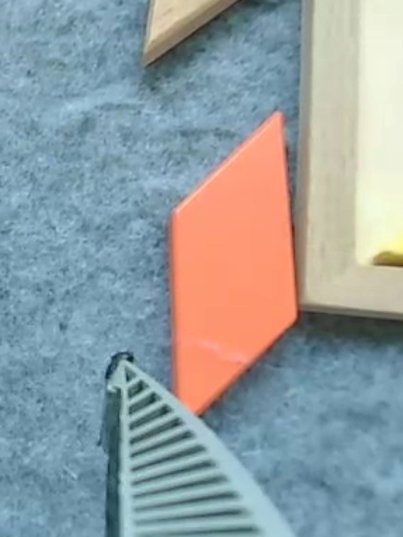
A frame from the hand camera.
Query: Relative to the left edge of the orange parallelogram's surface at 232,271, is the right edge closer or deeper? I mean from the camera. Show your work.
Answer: Normal (right, down, forward): (0.14, -0.24, -0.96)
Result: deeper
